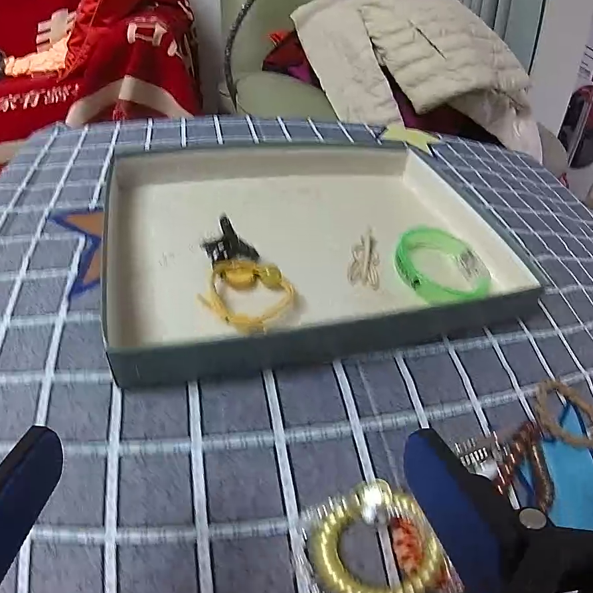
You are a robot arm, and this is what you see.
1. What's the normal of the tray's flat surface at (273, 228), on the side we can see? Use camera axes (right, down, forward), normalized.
x=0.18, y=-0.62, z=-0.76
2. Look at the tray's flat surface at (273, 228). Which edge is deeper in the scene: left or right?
right
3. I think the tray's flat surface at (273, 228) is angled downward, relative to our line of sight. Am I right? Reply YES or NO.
NO
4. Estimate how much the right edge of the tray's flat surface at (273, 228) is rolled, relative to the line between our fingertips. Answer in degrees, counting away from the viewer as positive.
2
